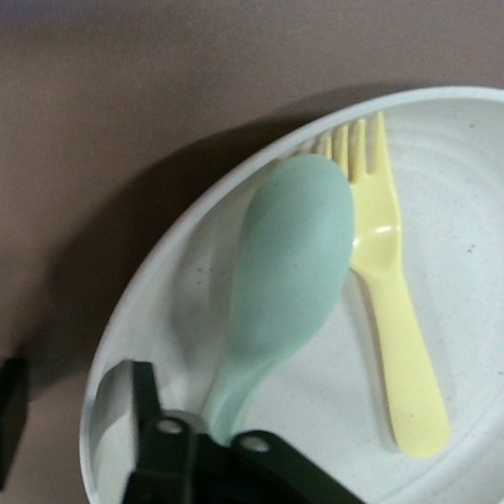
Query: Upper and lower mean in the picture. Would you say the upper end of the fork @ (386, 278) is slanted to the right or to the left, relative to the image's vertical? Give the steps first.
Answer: Ends: upper (354, 119); lower (423, 457)
Result: Left.
